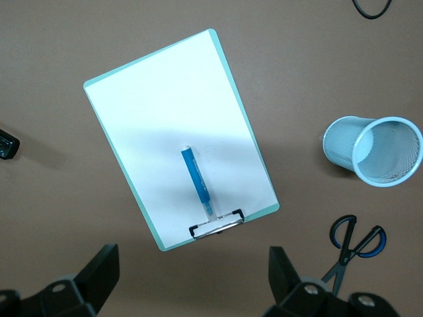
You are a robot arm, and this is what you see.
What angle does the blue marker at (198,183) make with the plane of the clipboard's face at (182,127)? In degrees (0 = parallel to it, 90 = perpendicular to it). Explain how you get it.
Ends: upper (185,147); lower (212,220)
Axis, lower to upper (right, down, forward): (-0.33, -0.92, -0.24)
Other normal: (-0.02, 0.18, -0.98)
Result: 4 deg
